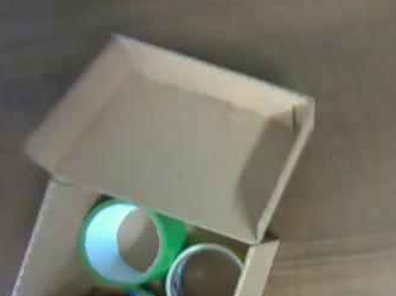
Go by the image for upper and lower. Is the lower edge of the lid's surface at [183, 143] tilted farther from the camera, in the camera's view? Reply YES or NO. NO
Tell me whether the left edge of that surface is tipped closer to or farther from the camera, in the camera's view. farther from the camera
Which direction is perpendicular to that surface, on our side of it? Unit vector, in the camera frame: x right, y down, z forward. x=-0.19, y=-0.49, z=-0.85
